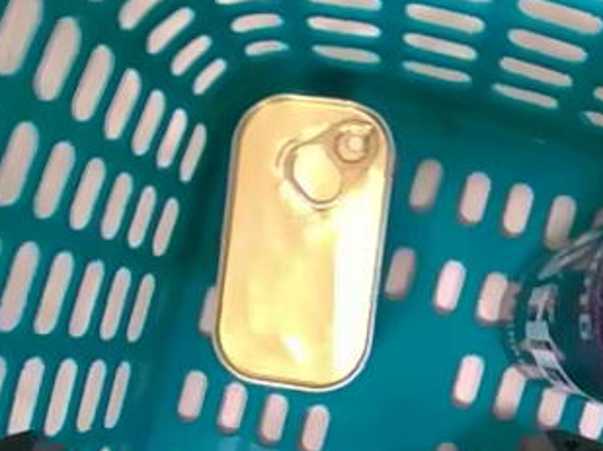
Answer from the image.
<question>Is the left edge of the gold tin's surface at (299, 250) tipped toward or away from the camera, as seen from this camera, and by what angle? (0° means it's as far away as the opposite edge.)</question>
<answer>away from the camera by 6 degrees</answer>
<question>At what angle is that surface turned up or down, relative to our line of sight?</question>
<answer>up by 7 degrees</answer>
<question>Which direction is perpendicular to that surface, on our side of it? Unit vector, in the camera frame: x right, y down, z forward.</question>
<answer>x=-0.09, y=-0.15, z=-0.98</answer>
